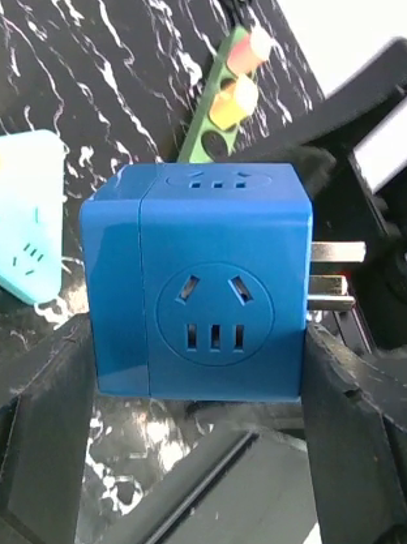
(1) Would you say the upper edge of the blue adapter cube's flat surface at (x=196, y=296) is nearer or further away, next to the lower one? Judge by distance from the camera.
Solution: Nearer
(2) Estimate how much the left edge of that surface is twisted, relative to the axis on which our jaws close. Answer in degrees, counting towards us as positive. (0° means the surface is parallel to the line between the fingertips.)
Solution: -3
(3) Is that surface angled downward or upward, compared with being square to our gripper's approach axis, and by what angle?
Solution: 31° up
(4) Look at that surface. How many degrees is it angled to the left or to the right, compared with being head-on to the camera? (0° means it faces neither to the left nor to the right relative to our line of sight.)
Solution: 5° left
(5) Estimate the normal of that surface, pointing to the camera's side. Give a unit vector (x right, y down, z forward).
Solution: (-0.06, 0.32, -0.94)
